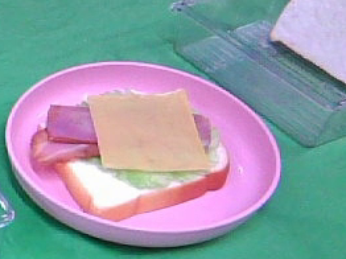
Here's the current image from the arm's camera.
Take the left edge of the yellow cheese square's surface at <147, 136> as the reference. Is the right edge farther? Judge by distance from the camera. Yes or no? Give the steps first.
Normal (right, down, forward): [0.26, -0.70, -0.66]
Result: Yes
